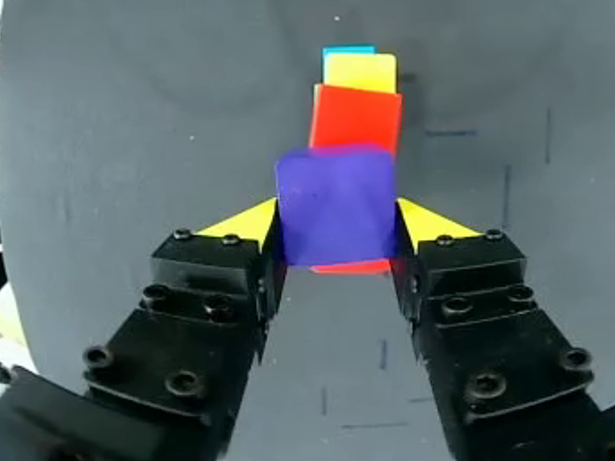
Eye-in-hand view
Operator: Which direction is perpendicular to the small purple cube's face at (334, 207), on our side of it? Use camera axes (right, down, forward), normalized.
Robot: (-0.03, 0.34, -0.94)
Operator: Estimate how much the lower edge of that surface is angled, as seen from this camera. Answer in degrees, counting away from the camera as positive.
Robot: 16
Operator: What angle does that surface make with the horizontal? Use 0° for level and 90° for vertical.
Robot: 5 degrees
